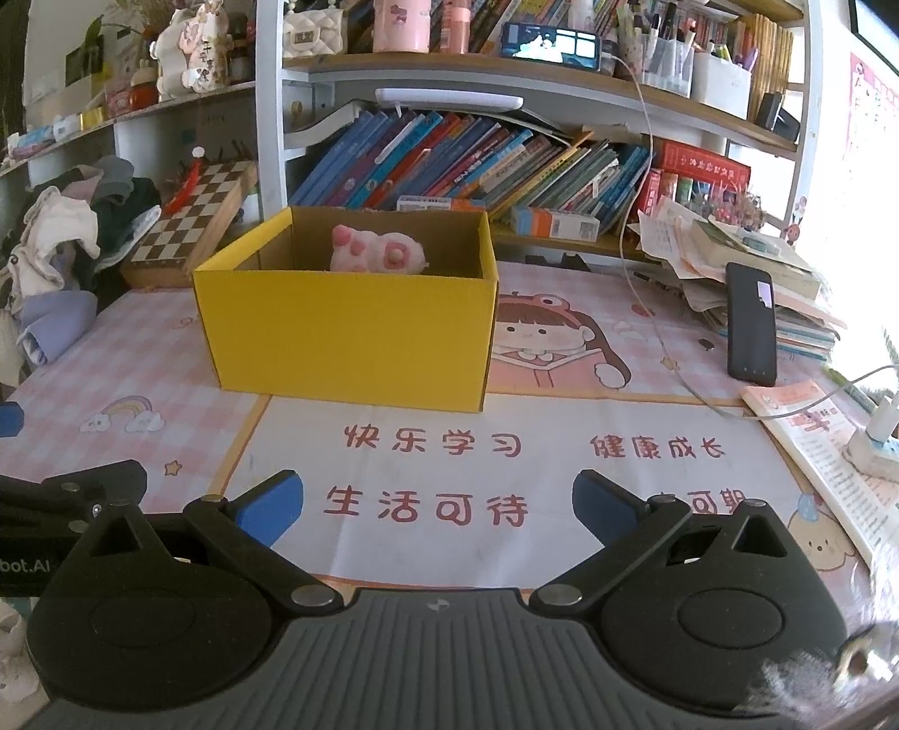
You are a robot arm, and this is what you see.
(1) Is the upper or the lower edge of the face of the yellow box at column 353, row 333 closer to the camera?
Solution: the upper edge
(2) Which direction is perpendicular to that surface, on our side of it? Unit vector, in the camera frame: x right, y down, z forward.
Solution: x=-0.04, y=0.57, z=-0.82
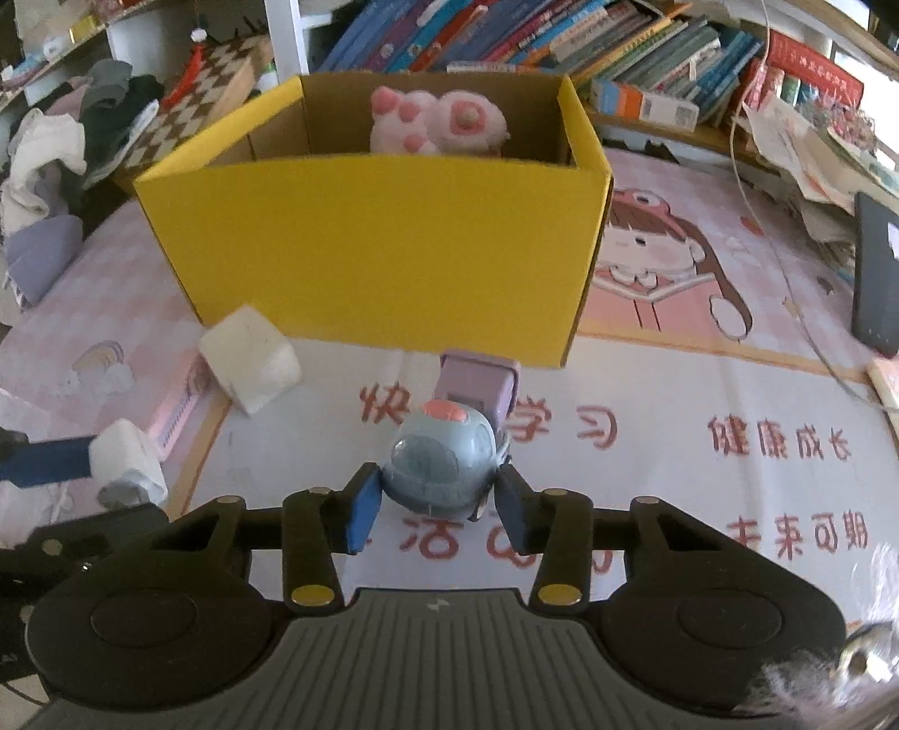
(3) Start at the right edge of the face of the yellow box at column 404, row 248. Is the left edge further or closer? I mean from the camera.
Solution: further
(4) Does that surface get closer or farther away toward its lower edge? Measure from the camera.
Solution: farther away
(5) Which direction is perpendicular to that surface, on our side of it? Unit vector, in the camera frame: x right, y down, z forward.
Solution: x=-0.16, y=0.78, z=-0.61
